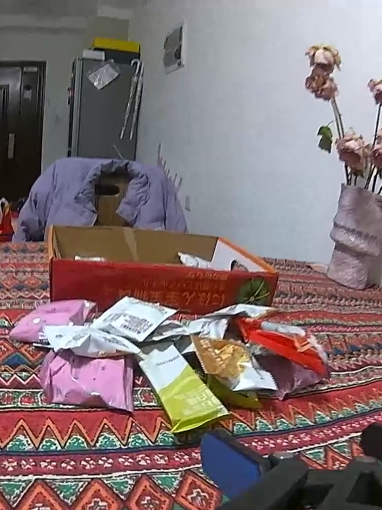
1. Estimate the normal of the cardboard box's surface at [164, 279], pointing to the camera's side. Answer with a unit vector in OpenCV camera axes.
[0.33, 0.29, -0.90]
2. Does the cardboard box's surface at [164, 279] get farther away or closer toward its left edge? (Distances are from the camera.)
Closer
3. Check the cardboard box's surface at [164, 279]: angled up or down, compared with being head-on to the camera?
Down
